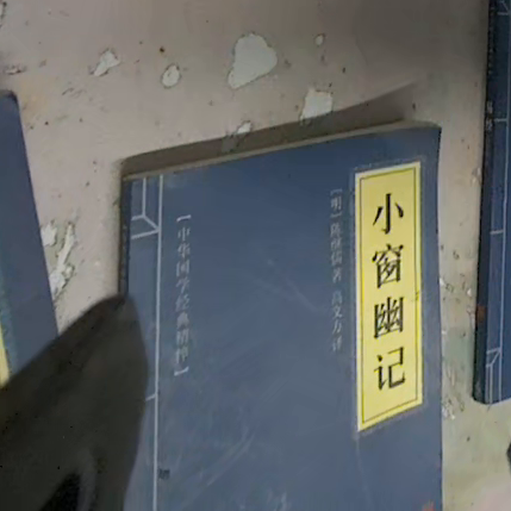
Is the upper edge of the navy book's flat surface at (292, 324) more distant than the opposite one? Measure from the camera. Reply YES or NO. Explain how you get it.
Normal (right, down, forward): [0.47, 0.17, -0.87]
Result: NO
